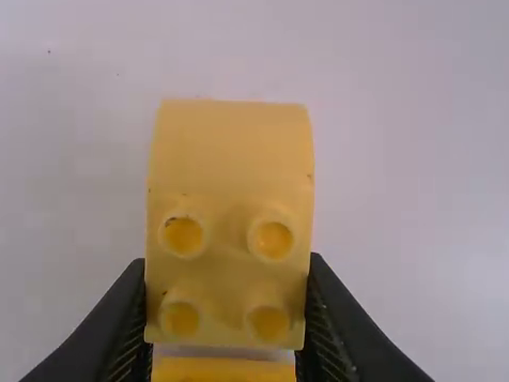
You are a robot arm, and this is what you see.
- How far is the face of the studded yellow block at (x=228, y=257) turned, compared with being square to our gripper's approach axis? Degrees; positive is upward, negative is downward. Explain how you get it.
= Normal (right, down, forward): x=0.09, y=0.25, z=-0.96
Fingers: x=-0.07, y=-0.57, z=0.82
Result: 20
